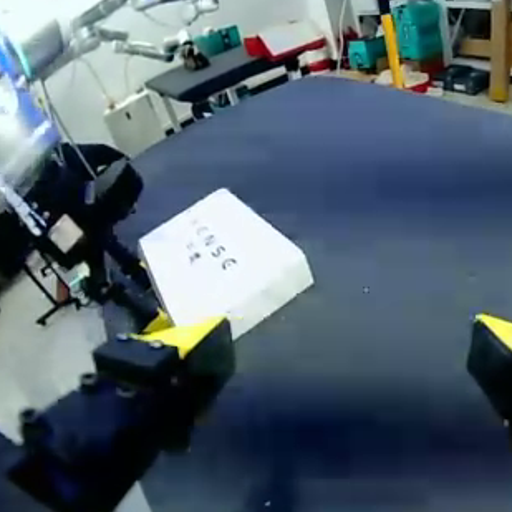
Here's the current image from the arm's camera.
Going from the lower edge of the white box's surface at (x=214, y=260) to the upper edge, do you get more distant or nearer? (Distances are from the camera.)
More distant

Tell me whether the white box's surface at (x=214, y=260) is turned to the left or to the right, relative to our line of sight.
Left

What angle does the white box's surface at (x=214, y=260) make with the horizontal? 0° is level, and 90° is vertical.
2 degrees

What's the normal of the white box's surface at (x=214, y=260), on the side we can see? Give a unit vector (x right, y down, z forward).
[-0.33, -0.68, -0.65]

